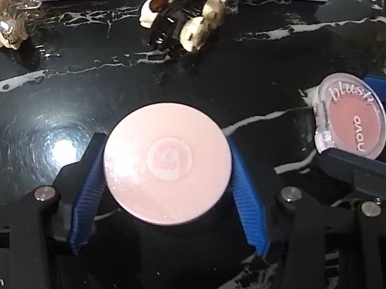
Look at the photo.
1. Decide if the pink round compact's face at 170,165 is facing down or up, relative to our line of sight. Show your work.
Normal (right, down, forward): (0.07, -0.31, -0.95)
Result: up
